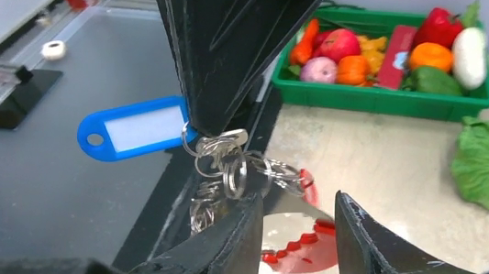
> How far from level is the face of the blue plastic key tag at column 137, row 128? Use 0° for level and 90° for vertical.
63 degrees
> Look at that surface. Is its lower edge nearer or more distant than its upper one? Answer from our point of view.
more distant
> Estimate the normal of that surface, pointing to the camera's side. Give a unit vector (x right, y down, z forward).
[0.22, 0.32, -0.92]
